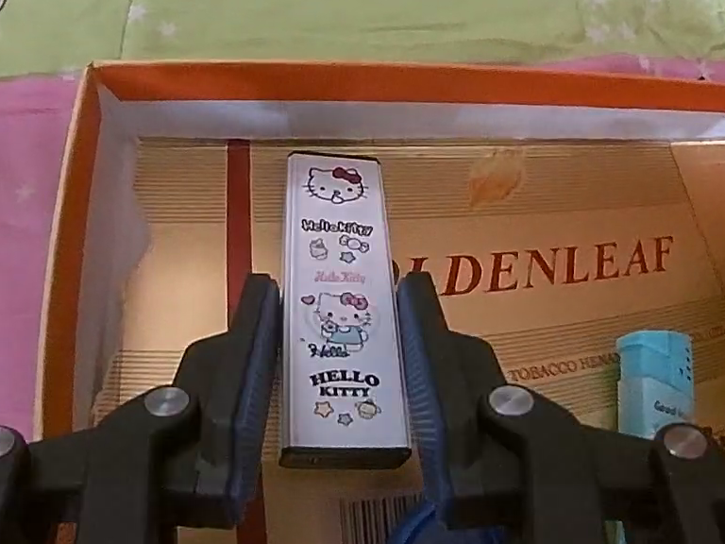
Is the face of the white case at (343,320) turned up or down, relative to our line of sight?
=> up
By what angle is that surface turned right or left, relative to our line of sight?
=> 10° right
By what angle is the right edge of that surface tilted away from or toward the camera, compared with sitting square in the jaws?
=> 8° away
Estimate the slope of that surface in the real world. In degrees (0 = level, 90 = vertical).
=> 8°
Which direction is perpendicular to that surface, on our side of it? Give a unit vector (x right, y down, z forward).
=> x=0.19, y=-0.48, z=-0.86
